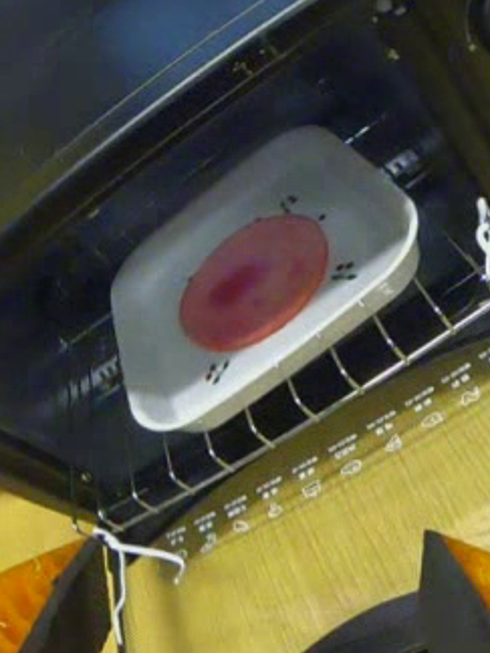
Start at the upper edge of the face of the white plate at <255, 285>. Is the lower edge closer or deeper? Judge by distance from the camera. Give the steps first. Normal (right, down, forward): x=-0.56, y=-0.47, z=-0.68
Result: Closer
